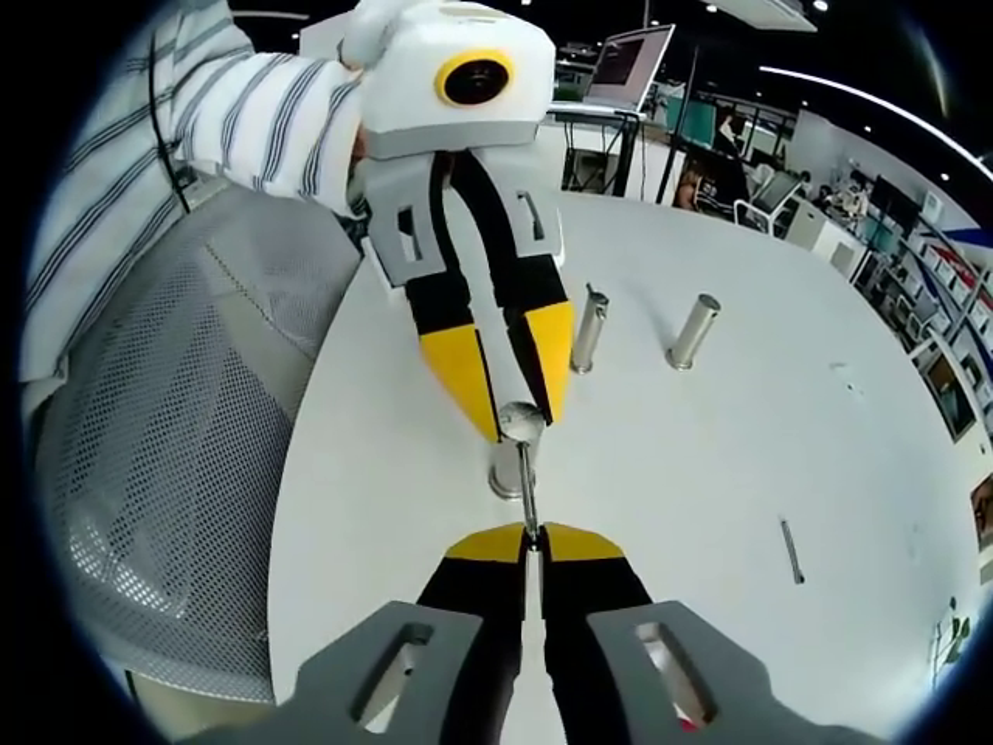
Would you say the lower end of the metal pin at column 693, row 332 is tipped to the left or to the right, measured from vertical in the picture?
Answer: To the left
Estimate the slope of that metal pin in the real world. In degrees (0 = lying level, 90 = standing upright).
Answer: 89°
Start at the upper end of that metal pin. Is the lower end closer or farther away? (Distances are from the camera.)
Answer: Farther away
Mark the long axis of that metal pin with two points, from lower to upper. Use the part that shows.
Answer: column 674, row 367 and column 712, row 297
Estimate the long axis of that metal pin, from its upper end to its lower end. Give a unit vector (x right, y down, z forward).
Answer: x=-0.04, y=0.66, z=0.75
